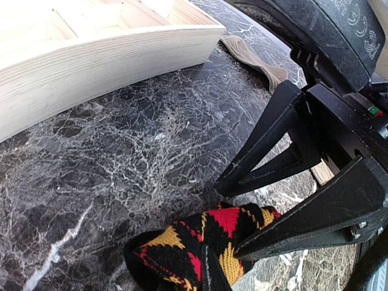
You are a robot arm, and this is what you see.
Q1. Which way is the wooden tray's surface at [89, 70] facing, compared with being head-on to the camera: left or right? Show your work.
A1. Normal (right, down, forward): x=0.67, y=0.73, z=-0.12
Result: Right.

